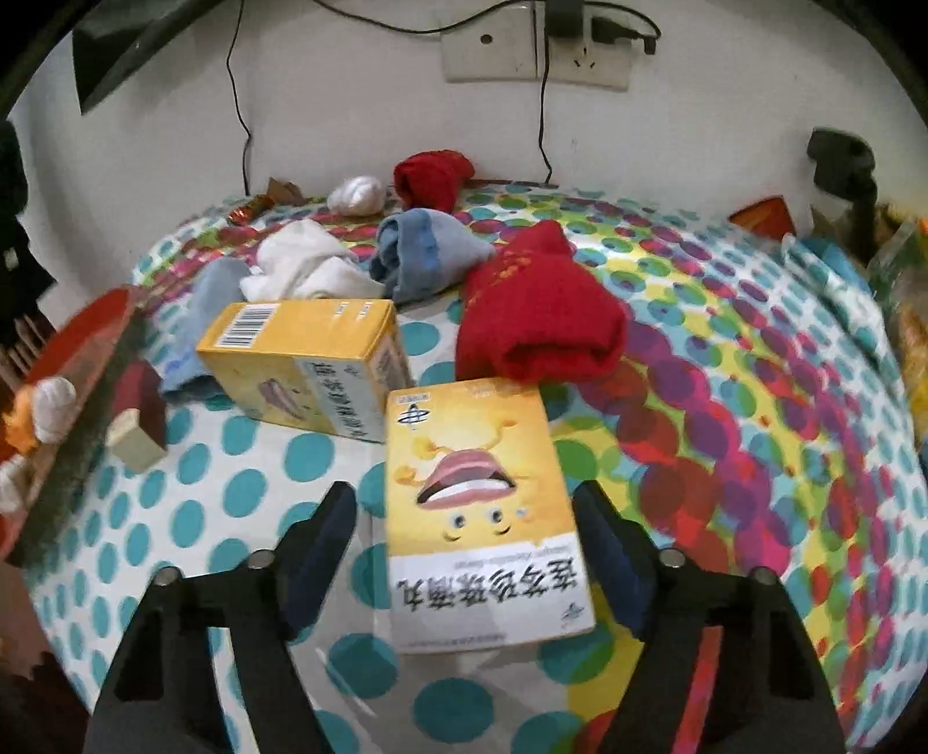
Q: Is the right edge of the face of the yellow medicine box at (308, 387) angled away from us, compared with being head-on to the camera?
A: no
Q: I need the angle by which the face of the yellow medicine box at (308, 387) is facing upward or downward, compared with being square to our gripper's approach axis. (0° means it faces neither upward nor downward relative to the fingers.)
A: 36 degrees down
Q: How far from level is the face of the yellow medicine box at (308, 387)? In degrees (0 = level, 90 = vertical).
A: 88 degrees
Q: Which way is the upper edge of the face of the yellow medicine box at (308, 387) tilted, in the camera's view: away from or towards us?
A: towards
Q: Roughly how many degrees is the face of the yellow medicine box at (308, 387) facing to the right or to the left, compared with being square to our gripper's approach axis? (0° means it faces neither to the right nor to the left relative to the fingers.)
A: 13 degrees left
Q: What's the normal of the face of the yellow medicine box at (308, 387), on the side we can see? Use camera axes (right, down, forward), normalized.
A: [-0.18, 0.73, -0.65]
